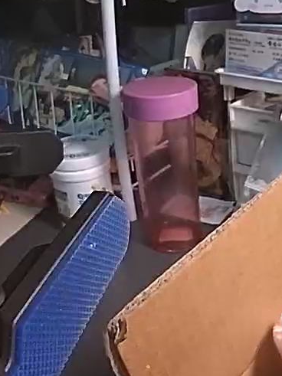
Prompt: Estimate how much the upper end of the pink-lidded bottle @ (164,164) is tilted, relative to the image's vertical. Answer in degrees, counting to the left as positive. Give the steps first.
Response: Ends: upper (157,76); lower (174,252)
Result: 5

